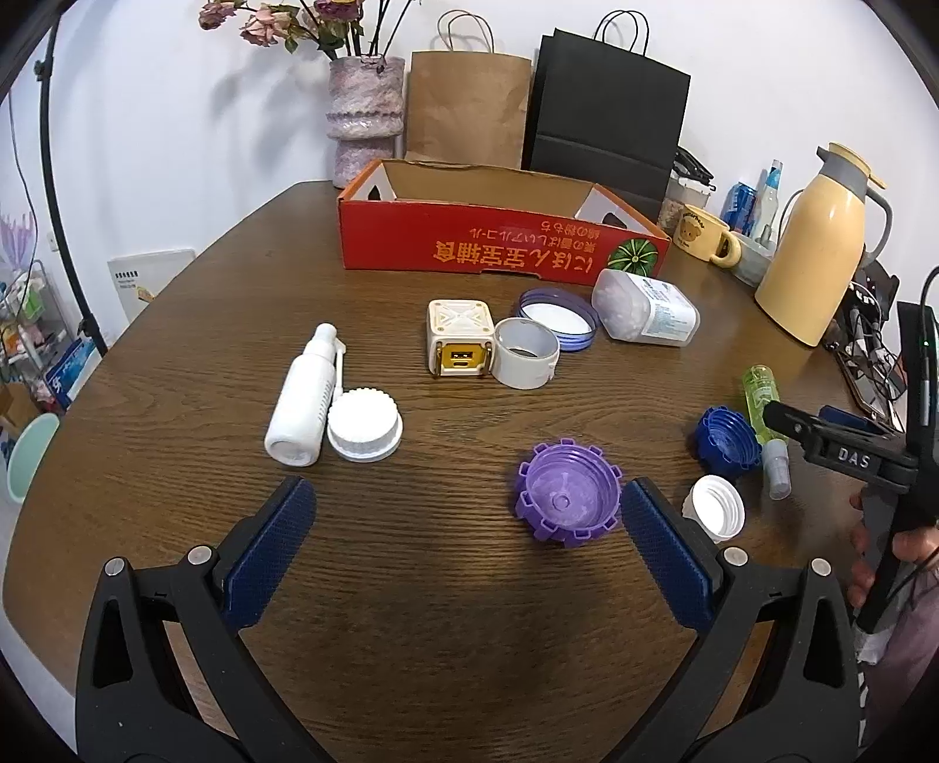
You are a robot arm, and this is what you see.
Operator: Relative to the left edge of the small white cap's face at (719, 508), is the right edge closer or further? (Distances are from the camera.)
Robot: Further.
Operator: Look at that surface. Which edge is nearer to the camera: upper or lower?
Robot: Lower.
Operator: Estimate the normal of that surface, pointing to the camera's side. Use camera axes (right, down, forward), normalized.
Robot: [0.11, -0.69, -0.72]
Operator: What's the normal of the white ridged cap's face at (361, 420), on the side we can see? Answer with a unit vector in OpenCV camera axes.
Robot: [0.14, -0.69, -0.71]
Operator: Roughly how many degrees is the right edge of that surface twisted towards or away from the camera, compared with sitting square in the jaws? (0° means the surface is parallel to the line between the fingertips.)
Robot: 7° away.
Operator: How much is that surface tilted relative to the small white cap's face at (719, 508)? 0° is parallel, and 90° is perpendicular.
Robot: 2°.
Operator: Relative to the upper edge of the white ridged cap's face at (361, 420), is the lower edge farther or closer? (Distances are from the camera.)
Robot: Closer.
